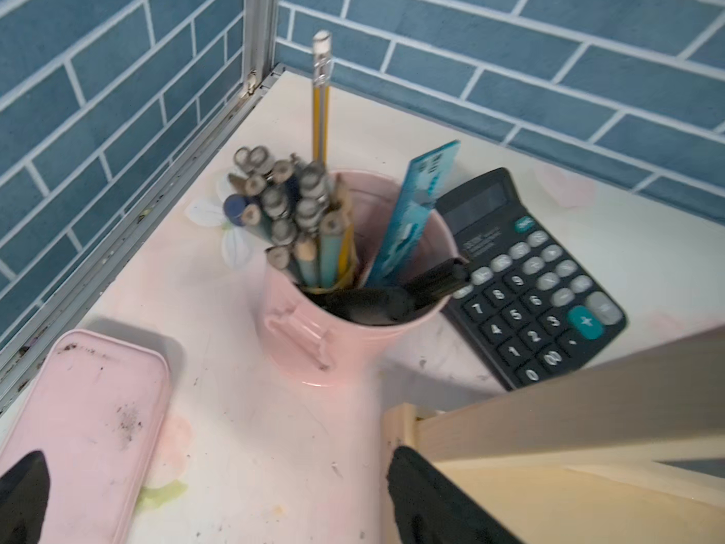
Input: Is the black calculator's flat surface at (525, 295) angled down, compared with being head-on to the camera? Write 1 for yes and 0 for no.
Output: 0
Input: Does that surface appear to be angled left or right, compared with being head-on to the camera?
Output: Right
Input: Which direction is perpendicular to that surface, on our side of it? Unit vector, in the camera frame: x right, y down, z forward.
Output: x=0.39, y=-0.40, z=-0.83
